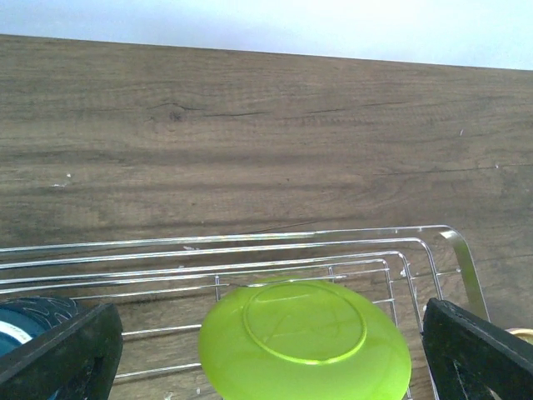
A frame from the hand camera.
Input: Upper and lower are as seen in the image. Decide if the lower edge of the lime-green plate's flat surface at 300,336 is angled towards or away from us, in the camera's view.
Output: towards us
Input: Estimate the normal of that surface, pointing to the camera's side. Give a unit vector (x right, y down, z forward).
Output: x=0.06, y=-0.92, z=-0.40
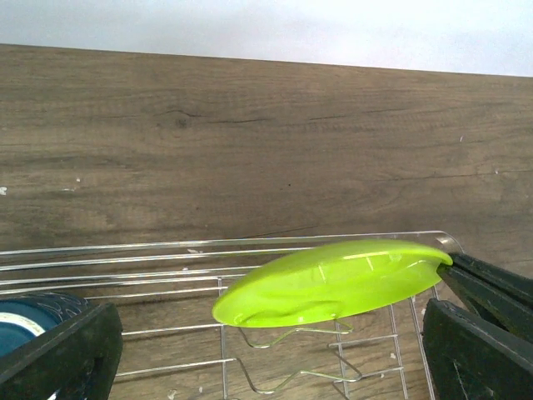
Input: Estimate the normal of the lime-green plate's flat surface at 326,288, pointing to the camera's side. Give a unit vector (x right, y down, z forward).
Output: x=0.15, y=0.81, z=-0.57
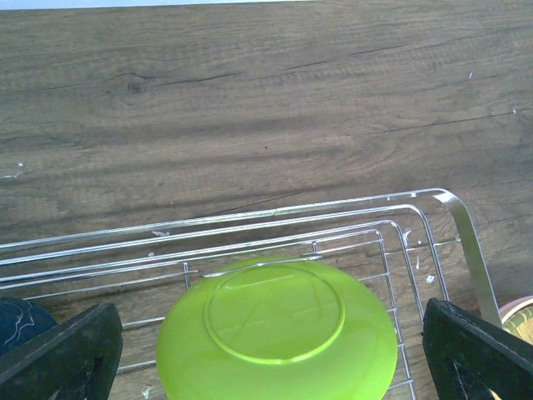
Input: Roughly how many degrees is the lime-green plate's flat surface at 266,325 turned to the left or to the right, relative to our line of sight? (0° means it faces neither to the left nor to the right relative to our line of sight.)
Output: to the left by 1°
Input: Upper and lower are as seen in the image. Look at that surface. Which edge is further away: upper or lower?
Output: the upper edge
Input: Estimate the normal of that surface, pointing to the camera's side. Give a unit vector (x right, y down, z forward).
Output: x=-0.01, y=-0.88, z=-0.48
